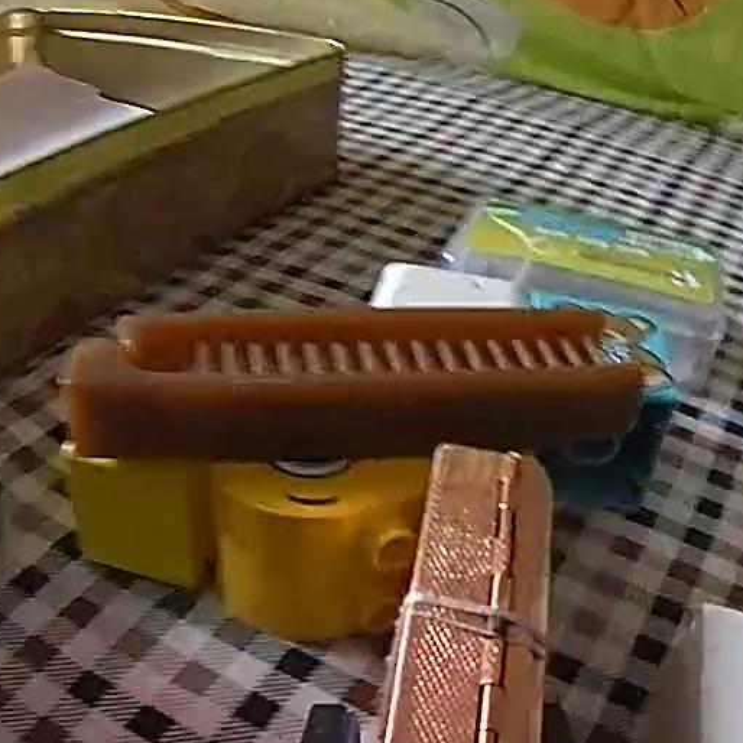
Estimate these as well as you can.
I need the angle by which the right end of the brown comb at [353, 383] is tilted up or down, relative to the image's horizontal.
Up by 1 deg
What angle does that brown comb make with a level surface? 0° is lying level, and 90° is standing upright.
0 deg
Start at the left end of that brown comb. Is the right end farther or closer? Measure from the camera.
Farther
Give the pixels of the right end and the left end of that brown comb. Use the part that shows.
[645, 382] and [63, 394]
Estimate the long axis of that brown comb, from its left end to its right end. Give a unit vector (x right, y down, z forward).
[0.99, -0.01, 0.15]
